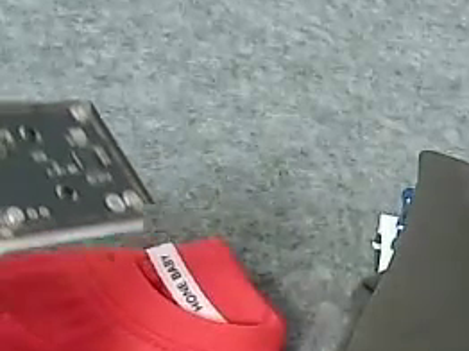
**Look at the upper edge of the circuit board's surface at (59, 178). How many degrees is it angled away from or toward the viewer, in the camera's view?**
38° away from the viewer

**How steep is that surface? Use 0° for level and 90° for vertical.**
15°

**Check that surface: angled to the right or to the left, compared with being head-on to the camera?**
to the right

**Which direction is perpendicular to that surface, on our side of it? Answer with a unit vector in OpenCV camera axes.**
[0.26, -0.62, -0.74]

